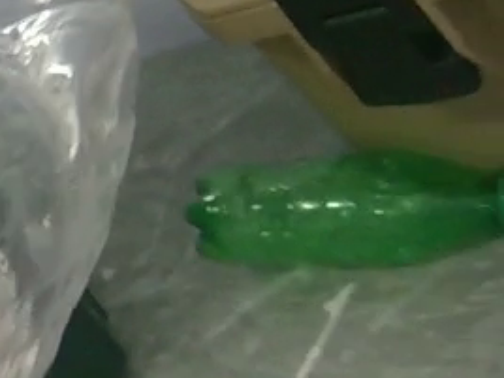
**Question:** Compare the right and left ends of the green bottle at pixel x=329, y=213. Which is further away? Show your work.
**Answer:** Ends: right x=503, y=203; left x=187, y=222
Axis, left to right (right, down, forward): x=0.94, y=-0.07, z=-0.34
Result: left

